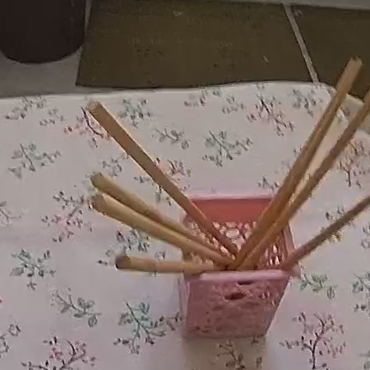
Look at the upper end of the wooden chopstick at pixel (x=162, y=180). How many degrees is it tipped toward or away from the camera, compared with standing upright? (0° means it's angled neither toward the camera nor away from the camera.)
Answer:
11° toward
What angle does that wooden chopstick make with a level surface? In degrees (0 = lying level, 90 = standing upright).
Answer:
59°
